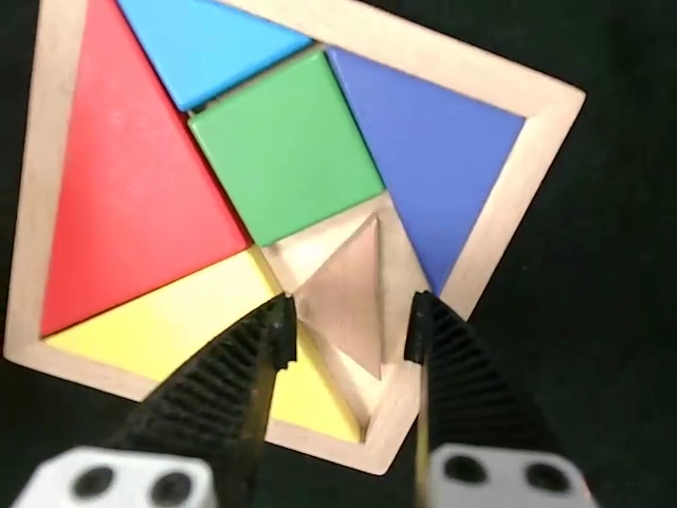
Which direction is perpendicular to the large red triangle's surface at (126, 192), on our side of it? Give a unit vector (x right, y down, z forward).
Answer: x=-0.05, y=0.36, z=-0.93
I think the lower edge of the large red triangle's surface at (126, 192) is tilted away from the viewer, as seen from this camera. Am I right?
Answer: yes
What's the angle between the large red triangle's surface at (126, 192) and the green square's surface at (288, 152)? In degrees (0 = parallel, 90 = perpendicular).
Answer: 2 deg
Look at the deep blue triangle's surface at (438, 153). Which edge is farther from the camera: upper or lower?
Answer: the lower edge
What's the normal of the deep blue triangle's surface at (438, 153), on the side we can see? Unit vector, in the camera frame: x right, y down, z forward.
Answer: x=-0.02, y=0.36, z=-0.93
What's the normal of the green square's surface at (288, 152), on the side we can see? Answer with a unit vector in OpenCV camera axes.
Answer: x=-0.03, y=0.35, z=-0.94
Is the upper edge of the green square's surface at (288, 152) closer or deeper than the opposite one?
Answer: closer
